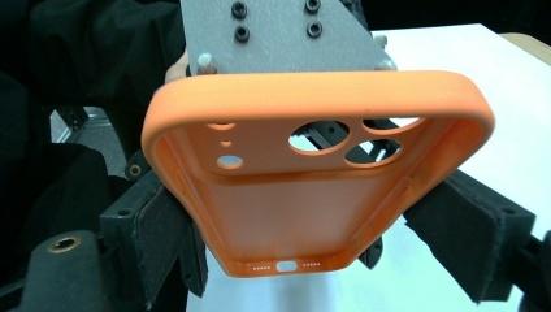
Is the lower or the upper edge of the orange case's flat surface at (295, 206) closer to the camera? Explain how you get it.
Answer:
Normal (right, down, forward): x=0.06, y=0.82, z=-0.57
Result: upper
